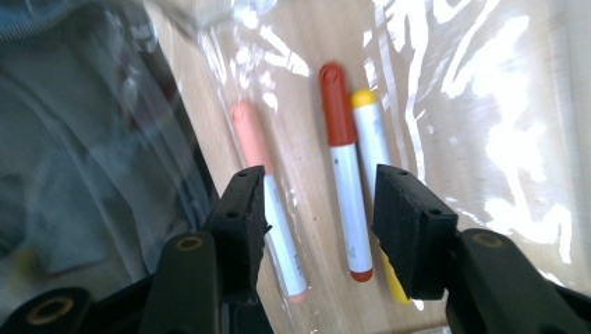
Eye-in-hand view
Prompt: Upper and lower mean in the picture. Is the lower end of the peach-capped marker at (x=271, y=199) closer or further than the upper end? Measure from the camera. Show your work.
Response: Ends: lower (x=299, y=302); upper (x=244, y=100)
Axis, upper to lower (right, down, forward): x=0.24, y=0.95, z=0.18
Result: further

